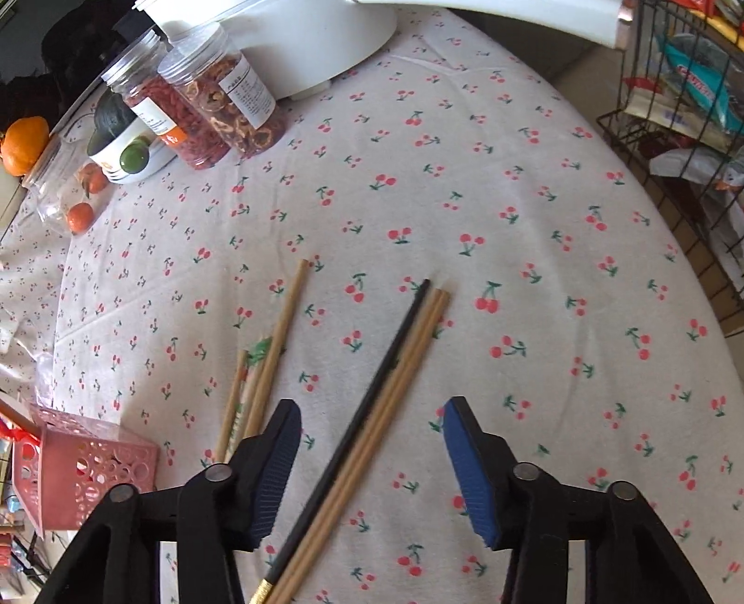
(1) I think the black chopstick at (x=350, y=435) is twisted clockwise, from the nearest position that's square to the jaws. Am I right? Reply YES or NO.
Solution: YES
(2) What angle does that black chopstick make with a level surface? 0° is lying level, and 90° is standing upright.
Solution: 0 deg
